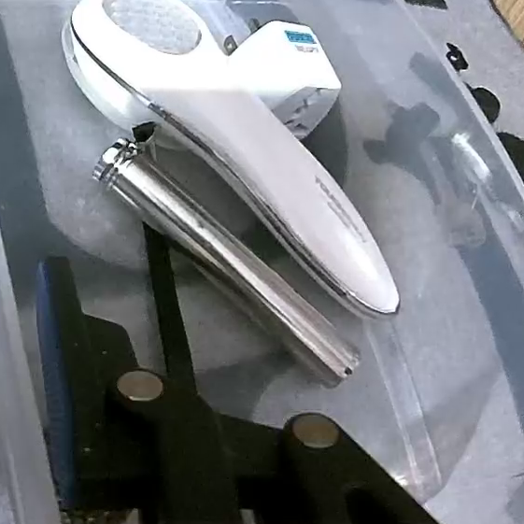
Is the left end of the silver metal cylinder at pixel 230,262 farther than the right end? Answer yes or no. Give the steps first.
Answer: Ends: left 105,151; right 350,374
Axis, right to left (right, down, forward): [-0.73, -0.65, -0.19]
Result: No.
